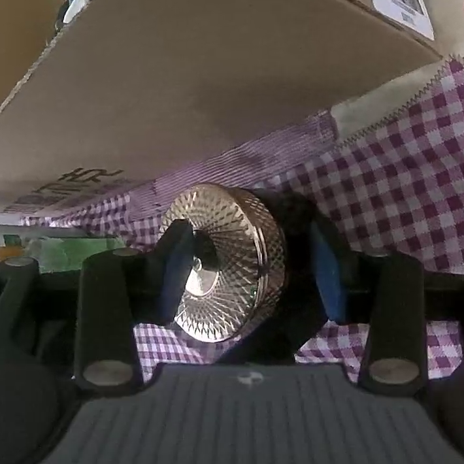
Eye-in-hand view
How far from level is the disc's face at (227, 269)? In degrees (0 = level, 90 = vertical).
9 degrees
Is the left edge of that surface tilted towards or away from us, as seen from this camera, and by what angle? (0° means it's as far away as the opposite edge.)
40 degrees away
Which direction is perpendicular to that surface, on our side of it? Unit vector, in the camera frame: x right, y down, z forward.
[-0.64, -0.03, -0.77]
